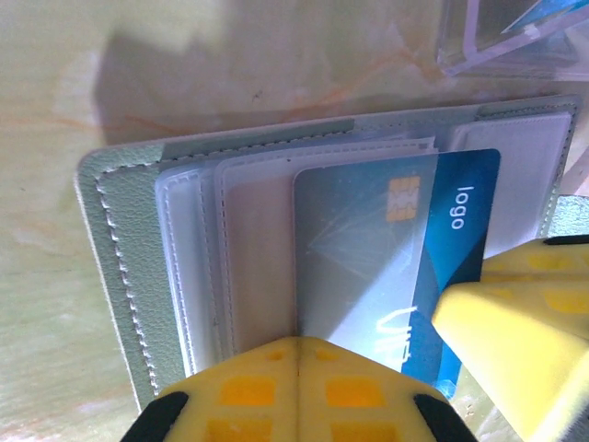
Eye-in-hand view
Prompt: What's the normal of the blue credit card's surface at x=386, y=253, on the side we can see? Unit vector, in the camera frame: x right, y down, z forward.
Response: (0.29, 0.40, -0.87)

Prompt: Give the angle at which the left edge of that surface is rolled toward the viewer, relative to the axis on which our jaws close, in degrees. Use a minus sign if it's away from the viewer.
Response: 18

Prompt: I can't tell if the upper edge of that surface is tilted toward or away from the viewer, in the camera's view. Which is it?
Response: toward the viewer

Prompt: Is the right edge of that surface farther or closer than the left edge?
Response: farther

